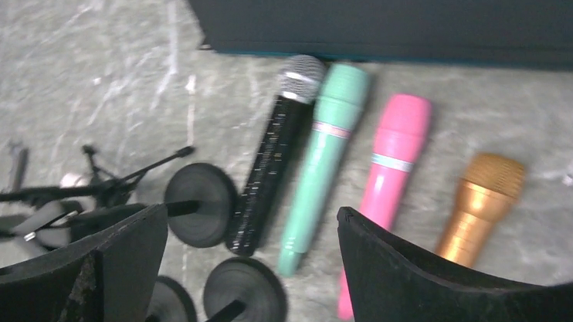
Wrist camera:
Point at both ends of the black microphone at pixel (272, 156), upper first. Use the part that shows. (308, 55) and (237, 254)
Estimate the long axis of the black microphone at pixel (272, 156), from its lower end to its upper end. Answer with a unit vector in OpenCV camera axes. x=0.34, y=-0.92, z=-0.17
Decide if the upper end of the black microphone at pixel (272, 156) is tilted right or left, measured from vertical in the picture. Right.
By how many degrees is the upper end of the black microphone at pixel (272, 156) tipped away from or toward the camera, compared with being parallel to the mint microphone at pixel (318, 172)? 1 degree toward.
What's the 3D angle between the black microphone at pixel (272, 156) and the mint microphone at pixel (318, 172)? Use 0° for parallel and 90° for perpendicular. 3 degrees.
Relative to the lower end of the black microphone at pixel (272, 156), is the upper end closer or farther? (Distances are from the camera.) Closer.
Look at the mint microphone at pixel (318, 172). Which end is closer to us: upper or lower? Upper.
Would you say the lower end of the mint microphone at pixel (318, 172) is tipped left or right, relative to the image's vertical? Left.
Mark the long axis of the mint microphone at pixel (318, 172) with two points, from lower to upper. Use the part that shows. (284, 275) and (354, 66)
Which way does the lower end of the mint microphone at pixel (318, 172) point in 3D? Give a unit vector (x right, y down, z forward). x=-0.29, y=0.94, z=0.16
